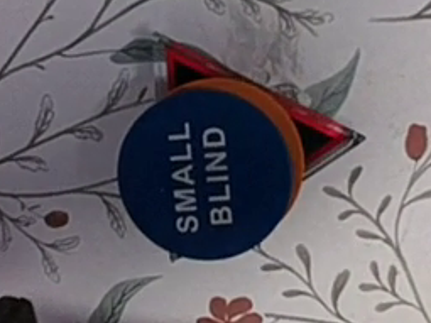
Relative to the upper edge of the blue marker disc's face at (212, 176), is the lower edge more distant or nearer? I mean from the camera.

more distant

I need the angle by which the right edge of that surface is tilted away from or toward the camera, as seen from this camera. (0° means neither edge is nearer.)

4° toward the camera

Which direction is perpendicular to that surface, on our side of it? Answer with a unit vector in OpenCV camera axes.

x=-0.07, y=0.15, z=-0.99

